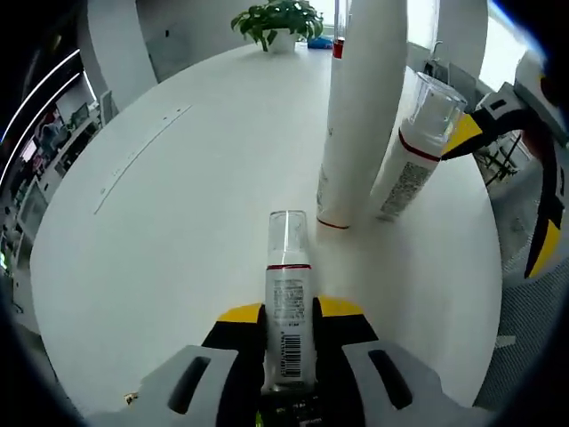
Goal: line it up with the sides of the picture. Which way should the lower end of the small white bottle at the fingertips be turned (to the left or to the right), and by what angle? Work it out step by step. Ends: lower (294, 390); upper (284, 211)
Result: Turn it 3° left
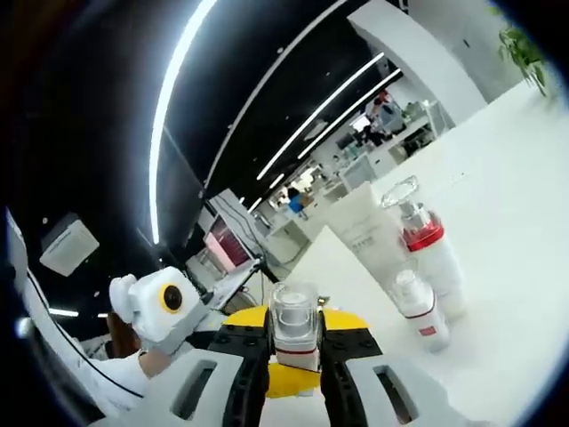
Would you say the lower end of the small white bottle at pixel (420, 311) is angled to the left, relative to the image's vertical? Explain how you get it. Ends: lower (441, 349); upper (397, 273)
Result: No
